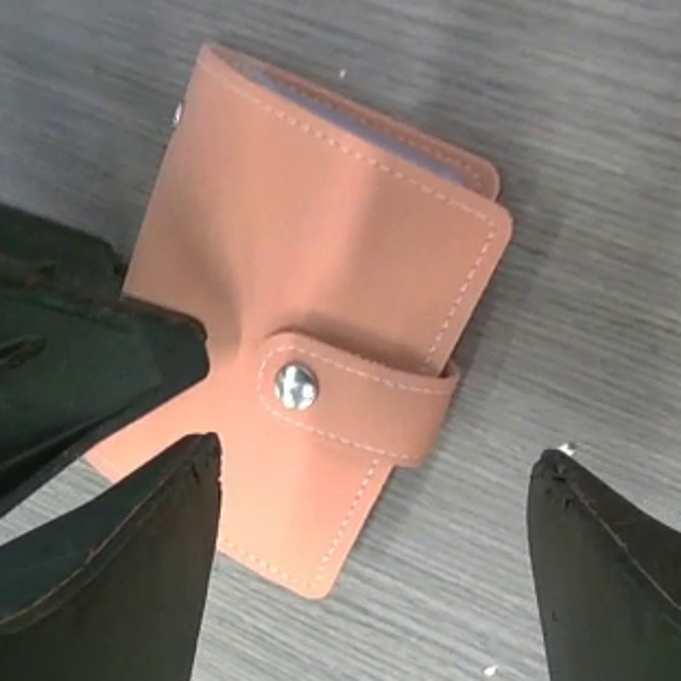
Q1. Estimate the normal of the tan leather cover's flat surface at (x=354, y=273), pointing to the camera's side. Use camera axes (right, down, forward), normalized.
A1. [-0.25, 0.30, -0.92]

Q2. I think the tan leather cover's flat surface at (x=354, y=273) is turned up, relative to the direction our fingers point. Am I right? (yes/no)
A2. Yes.

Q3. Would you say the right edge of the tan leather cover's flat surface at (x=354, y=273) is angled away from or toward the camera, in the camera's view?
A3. Toward the camera.

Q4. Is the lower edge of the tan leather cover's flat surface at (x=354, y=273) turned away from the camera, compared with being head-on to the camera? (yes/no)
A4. Yes.

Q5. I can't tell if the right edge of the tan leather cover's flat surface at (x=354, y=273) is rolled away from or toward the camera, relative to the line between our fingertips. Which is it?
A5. Toward the camera.

